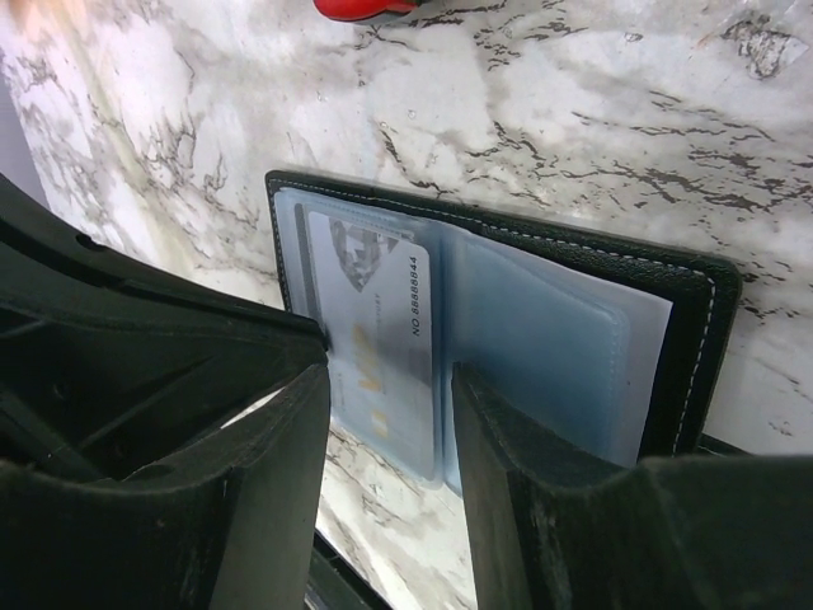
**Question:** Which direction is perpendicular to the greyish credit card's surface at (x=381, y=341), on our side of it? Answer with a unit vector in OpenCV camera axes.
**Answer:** x=-0.69, y=0.34, z=-0.64

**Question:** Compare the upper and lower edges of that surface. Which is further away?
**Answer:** lower

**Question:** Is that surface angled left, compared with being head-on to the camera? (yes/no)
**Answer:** yes

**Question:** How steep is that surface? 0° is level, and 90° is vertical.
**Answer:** 1°

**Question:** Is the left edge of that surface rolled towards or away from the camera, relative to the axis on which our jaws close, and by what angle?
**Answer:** away by 44°

